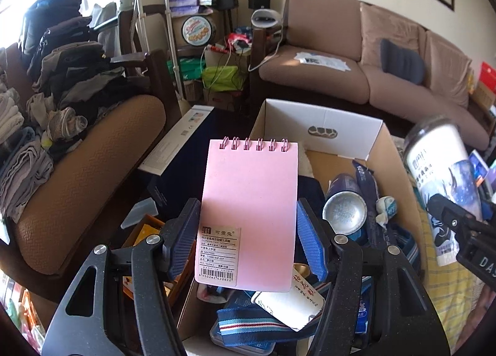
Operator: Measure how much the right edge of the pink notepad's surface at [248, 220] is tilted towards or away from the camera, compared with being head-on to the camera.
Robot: 1° towards the camera
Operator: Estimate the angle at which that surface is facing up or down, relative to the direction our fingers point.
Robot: 40° up
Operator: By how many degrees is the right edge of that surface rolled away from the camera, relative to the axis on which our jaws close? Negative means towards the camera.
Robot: -3
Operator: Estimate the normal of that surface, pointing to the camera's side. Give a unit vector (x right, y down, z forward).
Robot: x=-0.02, y=-0.29, z=-0.96
